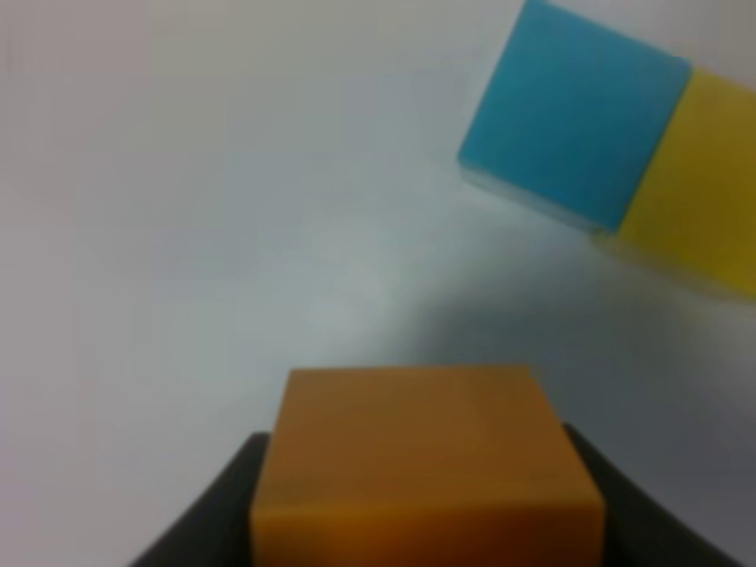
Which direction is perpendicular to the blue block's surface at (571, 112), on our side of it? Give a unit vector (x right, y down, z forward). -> [-0.14, 0.04, -0.99]
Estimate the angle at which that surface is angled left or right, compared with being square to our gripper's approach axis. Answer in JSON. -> {"direction": "left", "degrees": 10}
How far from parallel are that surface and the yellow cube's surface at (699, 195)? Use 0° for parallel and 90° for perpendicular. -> 2 deg.
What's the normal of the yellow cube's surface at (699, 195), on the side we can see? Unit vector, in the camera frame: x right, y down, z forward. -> [-0.11, 0.05, -0.99]
